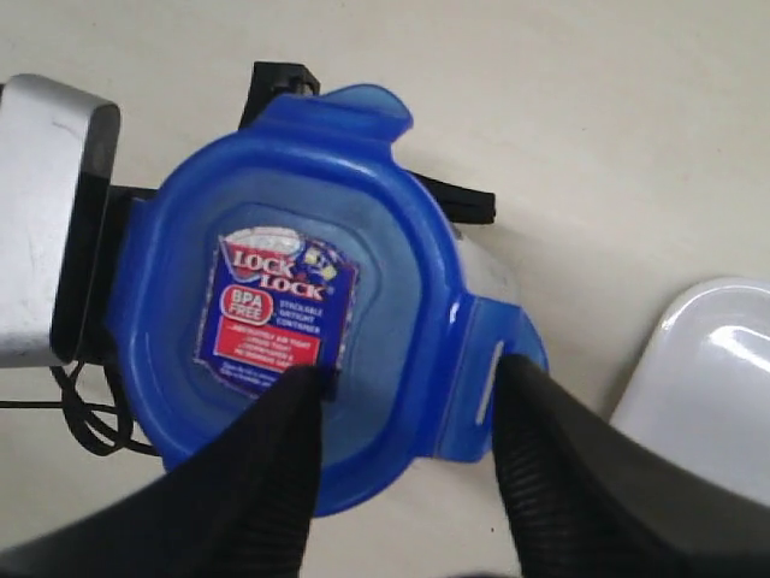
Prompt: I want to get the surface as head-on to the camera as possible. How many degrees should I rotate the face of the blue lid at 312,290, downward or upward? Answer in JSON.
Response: {"turn": "up", "degrees": 3}

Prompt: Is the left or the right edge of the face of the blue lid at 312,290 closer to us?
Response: right

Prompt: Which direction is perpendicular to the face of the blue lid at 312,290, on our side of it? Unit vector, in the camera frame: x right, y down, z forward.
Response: [-0.28, 0.05, -0.96]

